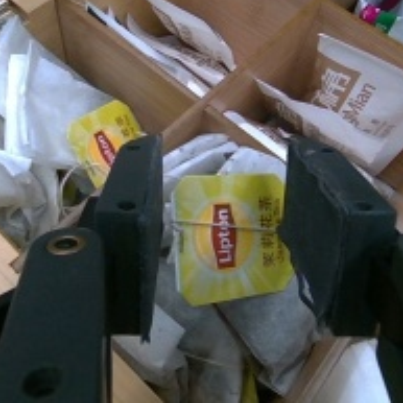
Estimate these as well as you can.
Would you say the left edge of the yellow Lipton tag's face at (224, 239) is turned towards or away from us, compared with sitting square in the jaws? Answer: towards us
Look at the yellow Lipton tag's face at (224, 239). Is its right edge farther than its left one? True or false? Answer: true
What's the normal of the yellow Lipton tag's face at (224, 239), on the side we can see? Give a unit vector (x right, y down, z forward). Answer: x=0.44, y=0.02, z=-0.90
